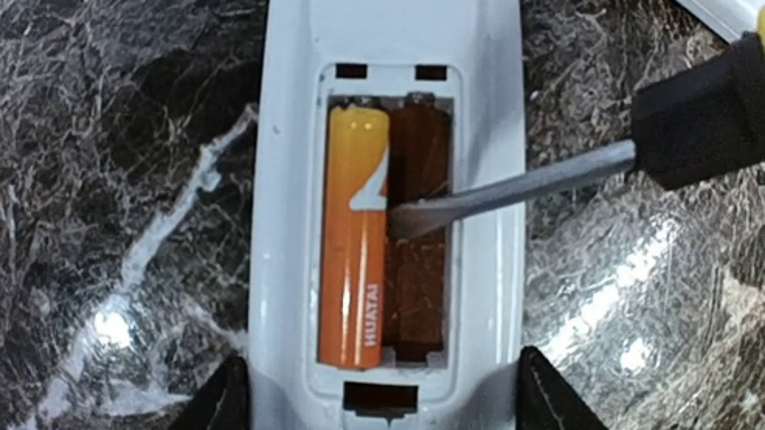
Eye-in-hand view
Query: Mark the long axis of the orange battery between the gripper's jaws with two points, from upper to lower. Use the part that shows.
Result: <357, 106> and <349, 368>
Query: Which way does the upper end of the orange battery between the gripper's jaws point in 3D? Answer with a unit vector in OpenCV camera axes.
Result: [0.03, -1.00, -0.01]
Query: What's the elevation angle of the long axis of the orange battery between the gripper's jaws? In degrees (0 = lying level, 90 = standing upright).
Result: 3°.
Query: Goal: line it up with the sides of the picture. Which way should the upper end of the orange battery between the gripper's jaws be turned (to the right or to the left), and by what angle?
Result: Turn it 2° left.
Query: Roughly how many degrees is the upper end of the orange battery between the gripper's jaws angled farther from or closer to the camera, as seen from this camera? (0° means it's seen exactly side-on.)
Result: 3° closer.
